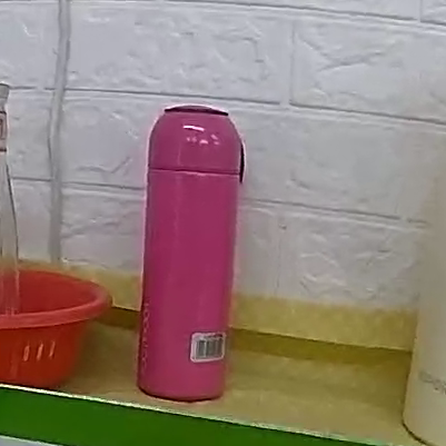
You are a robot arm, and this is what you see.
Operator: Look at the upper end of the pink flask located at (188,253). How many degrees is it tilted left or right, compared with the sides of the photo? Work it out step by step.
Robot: Ends: upper (194,106); lower (180,401)
Result: 3 deg right
